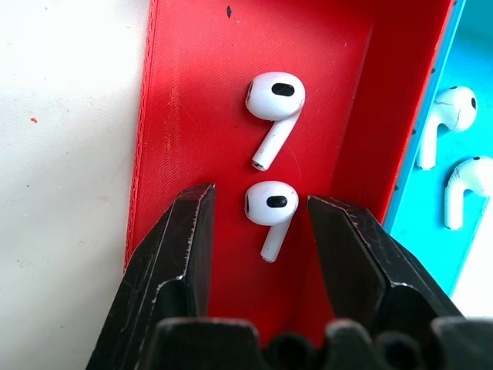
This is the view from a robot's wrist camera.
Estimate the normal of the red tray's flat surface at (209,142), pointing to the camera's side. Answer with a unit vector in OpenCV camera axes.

(0.19, 0.25, -0.95)

